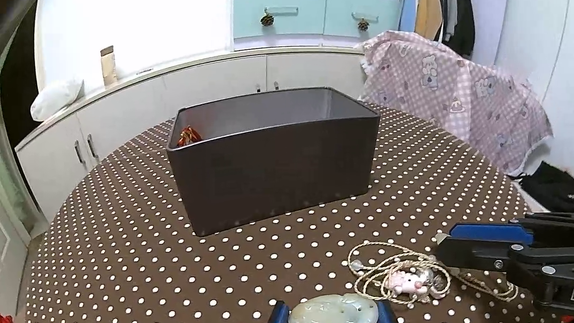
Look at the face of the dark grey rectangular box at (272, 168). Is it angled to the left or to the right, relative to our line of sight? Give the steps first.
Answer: Normal (right, down, forward): x=0.31, y=0.45, z=-0.84
Result: Right.
